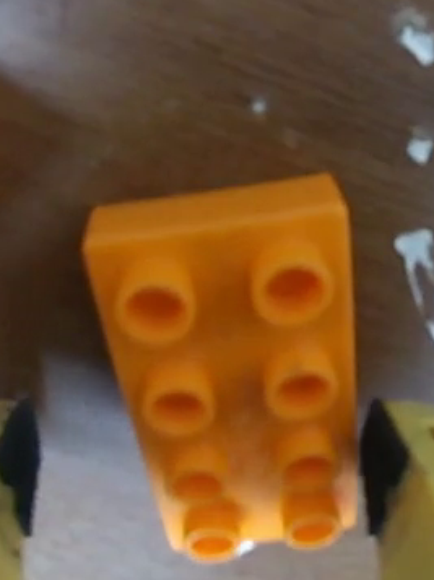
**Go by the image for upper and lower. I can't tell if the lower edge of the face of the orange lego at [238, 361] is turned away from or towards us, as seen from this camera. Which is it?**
Away.

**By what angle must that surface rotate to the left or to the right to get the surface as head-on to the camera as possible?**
Turn it 3 deg left.

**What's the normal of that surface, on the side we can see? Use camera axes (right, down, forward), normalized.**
x=0.02, y=0.52, z=-0.85

